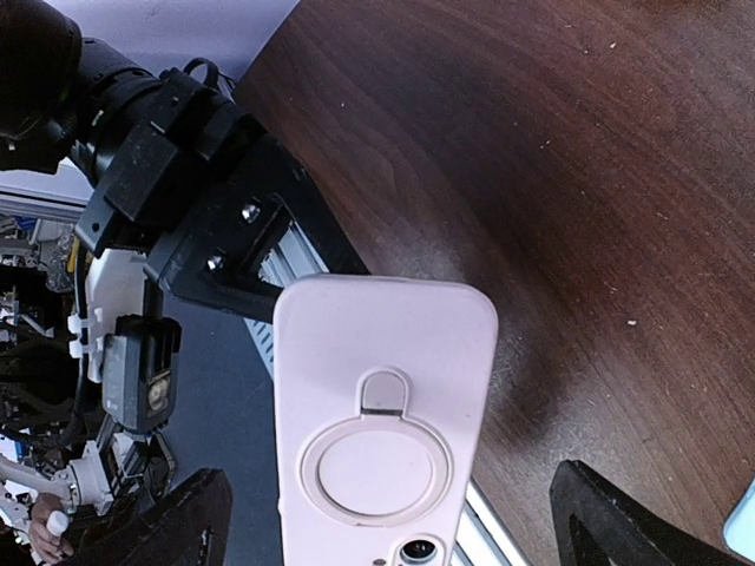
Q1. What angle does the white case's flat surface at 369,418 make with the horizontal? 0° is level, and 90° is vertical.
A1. 38 degrees

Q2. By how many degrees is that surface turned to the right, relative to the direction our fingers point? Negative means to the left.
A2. 3

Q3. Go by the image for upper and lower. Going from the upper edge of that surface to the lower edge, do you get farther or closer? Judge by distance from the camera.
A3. farther

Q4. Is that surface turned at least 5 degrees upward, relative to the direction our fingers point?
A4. yes

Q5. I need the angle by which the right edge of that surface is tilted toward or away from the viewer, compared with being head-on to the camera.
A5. 0 degrees

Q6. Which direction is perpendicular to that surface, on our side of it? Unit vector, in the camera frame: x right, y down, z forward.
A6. [0.02, 0.19, -0.98]

